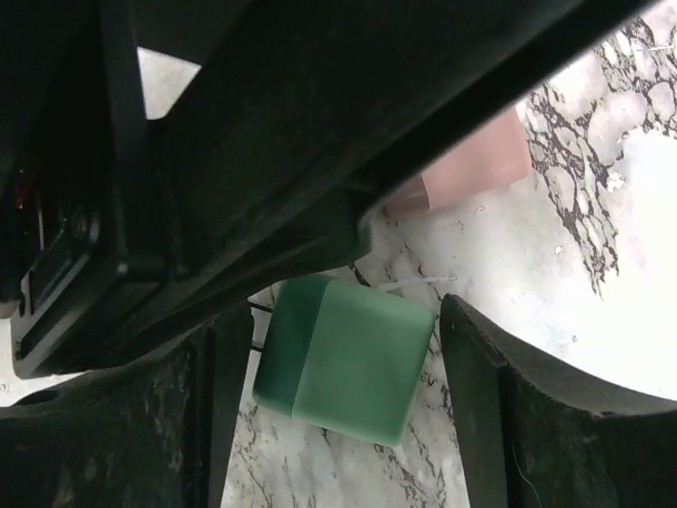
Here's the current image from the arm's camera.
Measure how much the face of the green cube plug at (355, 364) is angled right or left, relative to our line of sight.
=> 4 degrees right
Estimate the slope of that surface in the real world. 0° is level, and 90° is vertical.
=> 7 degrees
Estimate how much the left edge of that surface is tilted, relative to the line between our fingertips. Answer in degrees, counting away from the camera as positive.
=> -5
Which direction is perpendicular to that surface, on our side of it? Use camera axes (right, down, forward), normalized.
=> [0.03, 0.00, -1.00]
